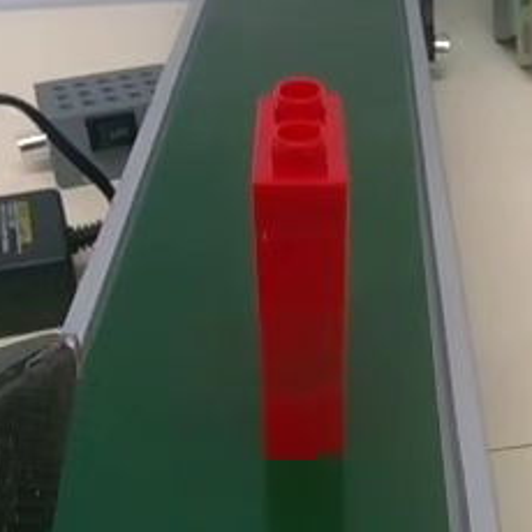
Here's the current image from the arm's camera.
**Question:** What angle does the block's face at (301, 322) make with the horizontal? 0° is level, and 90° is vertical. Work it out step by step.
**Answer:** Normal (right, down, forward): x=-0.02, y=0.56, z=-0.83
Up: x=-0.02, y=-0.81, z=-0.59
Result: 88 degrees

